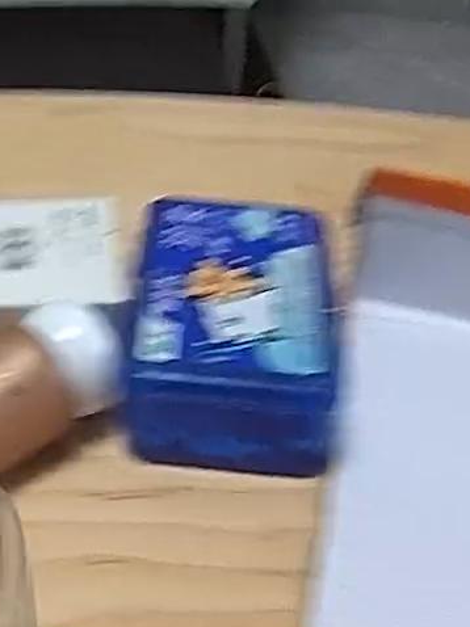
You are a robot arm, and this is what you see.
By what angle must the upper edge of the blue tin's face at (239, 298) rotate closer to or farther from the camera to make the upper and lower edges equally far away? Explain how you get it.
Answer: Normal (right, down, forward): x=0.10, y=-0.78, z=-0.62
Result: turn it 52° closer to the camera
